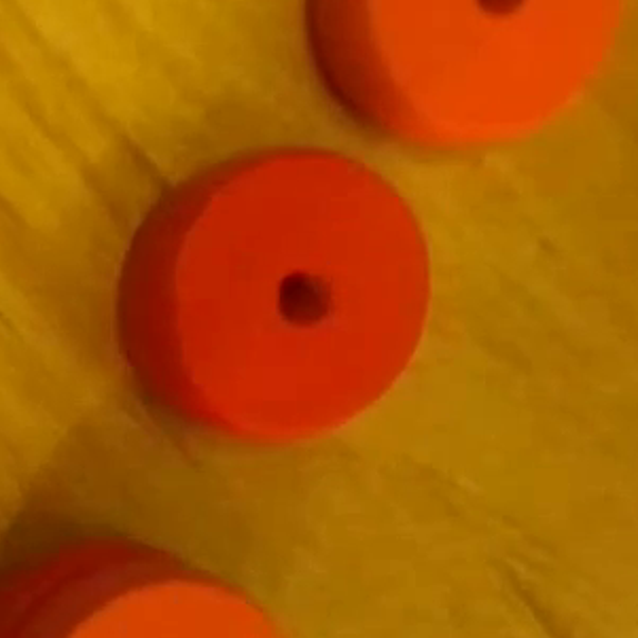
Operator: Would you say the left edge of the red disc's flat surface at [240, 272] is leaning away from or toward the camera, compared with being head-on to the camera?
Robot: toward the camera
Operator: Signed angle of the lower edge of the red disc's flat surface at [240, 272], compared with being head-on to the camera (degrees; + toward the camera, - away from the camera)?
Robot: 1
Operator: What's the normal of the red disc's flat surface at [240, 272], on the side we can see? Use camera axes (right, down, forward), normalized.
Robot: [0.61, 0.01, -0.79]
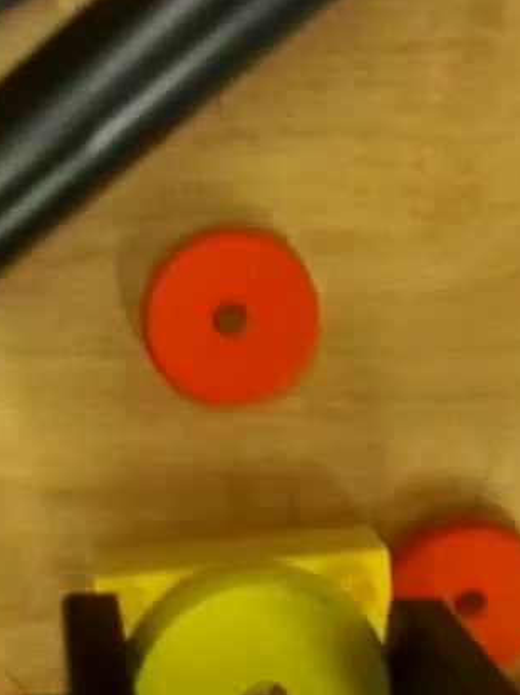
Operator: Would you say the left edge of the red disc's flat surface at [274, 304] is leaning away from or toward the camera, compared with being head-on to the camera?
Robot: toward the camera
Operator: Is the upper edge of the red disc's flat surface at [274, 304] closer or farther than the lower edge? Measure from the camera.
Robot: closer
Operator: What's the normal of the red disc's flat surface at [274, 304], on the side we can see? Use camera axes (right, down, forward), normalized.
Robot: [0.15, 0.18, -0.97]
